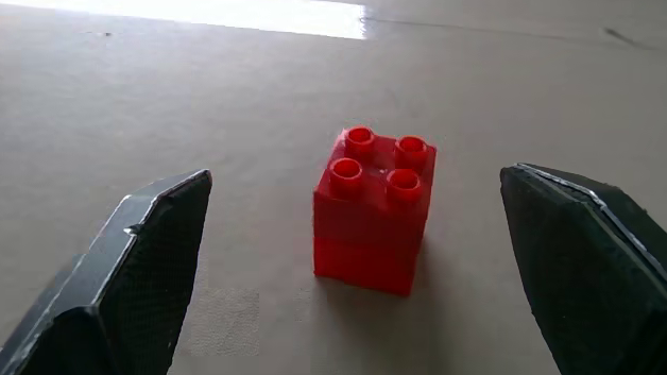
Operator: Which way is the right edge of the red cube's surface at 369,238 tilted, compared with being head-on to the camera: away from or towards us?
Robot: towards
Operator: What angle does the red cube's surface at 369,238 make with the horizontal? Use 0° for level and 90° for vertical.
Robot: 86 deg
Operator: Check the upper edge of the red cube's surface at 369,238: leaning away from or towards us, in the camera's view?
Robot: towards
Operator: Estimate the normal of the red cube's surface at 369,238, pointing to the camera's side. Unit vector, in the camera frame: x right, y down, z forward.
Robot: x=-0.25, y=0.63, z=-0.73
